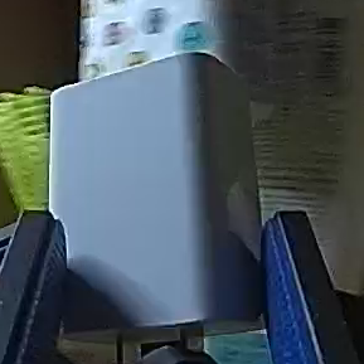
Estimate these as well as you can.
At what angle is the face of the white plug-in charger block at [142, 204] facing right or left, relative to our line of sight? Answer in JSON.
{"direction": "left", "degrees": 29}
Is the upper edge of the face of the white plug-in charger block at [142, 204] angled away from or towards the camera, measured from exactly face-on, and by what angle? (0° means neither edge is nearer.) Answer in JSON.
{"direction": "away", "degrees": 14}
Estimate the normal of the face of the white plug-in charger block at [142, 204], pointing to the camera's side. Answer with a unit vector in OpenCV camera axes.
[-0.44, -0.23, -0.87]
